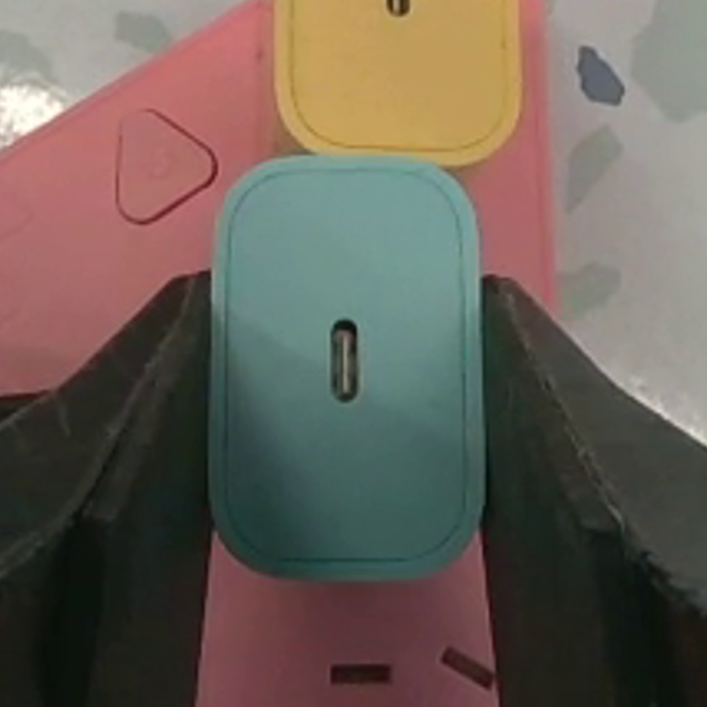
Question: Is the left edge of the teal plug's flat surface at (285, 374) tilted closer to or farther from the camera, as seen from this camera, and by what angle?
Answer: Farther by 3 degrees.

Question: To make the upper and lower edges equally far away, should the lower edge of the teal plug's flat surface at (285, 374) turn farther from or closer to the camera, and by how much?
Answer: Turn it farther from the camera by 4 degrees.

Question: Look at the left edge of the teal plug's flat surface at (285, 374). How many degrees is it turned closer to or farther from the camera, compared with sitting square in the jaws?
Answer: 0 degrees.

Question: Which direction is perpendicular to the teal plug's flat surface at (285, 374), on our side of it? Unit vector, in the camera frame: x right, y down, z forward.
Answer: (-0.01, -0.08, -1.00)

